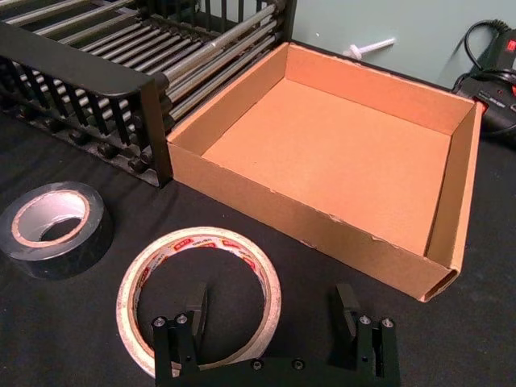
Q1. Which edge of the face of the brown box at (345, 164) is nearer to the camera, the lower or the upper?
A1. lower

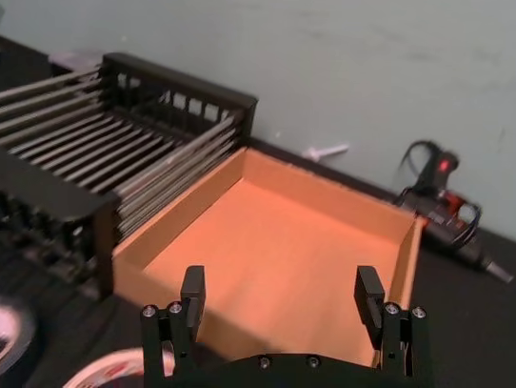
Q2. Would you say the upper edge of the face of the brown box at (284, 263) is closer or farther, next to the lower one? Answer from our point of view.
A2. farther

